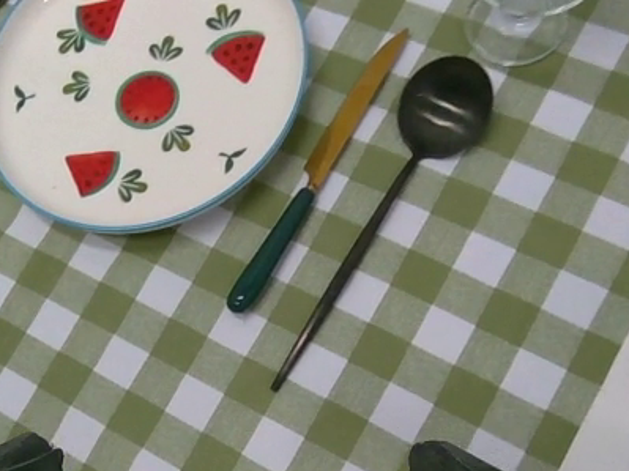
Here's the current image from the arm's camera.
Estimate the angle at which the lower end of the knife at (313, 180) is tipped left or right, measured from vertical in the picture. 30° left
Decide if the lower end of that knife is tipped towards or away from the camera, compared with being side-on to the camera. Towards the camera
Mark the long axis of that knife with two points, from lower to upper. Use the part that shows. (236, 313) and (401, 27)
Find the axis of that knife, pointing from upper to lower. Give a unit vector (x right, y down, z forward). (-0.46, 0.80, -0.38)
